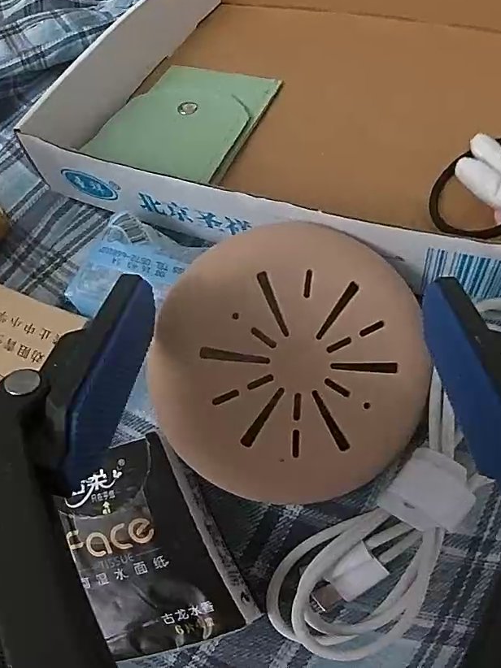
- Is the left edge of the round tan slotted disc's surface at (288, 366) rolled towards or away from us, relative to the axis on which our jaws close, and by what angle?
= 13° towards us
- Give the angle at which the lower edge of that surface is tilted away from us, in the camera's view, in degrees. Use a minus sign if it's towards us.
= -6
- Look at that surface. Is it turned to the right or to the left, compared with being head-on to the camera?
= To the right
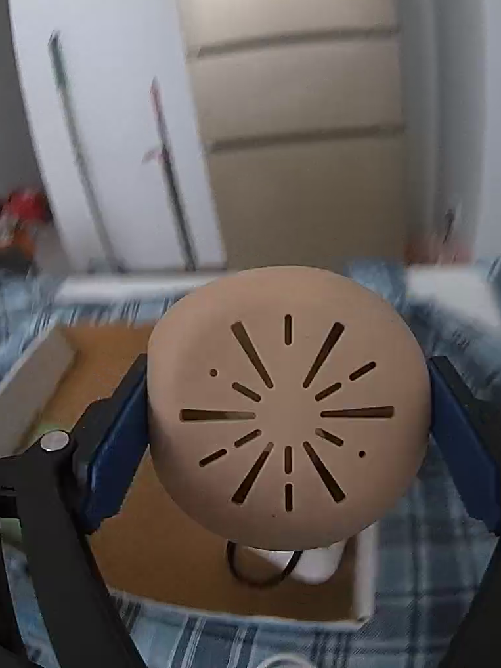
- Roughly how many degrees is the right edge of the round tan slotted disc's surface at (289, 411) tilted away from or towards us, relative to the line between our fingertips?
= 3° away from us
